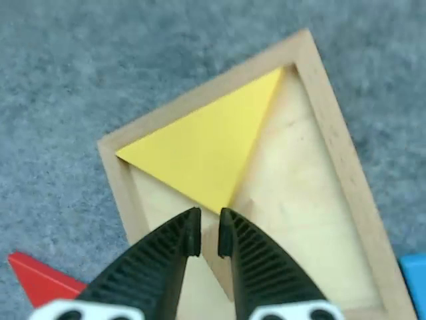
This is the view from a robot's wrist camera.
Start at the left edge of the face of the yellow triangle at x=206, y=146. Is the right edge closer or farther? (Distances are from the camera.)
Closer
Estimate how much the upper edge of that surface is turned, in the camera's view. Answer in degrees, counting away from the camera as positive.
-2
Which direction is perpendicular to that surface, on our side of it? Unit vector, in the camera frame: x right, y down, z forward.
x=-0.43, y=0.07, z=-0.90
